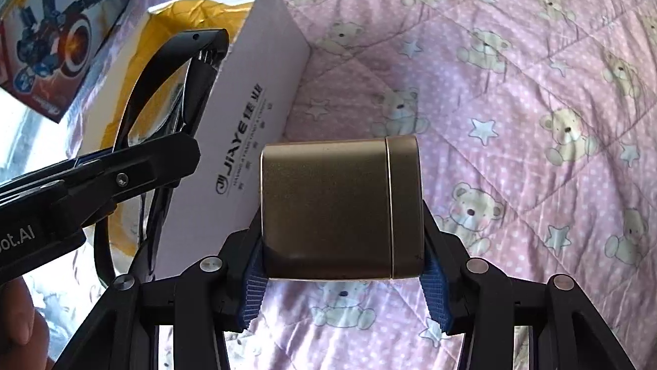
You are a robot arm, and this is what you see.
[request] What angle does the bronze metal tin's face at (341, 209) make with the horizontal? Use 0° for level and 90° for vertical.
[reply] 17°
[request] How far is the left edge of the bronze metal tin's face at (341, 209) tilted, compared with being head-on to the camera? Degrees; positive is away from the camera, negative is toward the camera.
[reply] 6
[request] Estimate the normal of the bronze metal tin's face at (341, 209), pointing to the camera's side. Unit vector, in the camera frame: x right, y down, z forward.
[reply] x=-0.15, y=-0.04, z=-0.99
